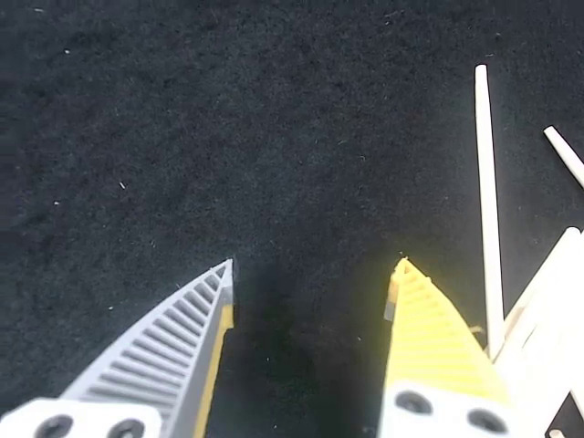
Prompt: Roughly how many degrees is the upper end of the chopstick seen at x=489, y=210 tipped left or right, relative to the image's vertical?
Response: left by 3 degrees

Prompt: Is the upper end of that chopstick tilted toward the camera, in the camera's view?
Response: no

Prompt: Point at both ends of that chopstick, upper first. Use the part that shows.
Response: x=480, y=64 and x=497, y=358

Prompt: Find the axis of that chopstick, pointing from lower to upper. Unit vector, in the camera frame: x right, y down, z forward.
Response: (0.05, -0.98, 0.21)

